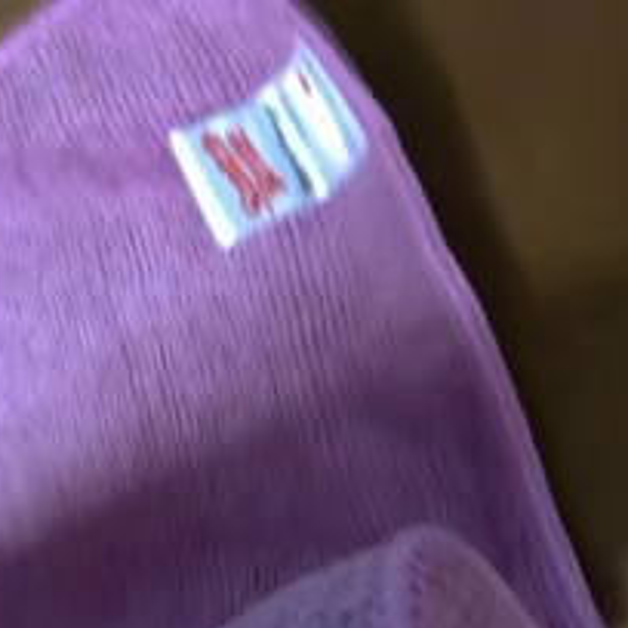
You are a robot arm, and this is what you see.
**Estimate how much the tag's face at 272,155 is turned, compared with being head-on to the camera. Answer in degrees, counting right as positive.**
-31

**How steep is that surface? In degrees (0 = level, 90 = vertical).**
10°

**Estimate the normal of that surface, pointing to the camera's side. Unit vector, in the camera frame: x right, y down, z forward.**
[-0.47, 0.01, -0.88]

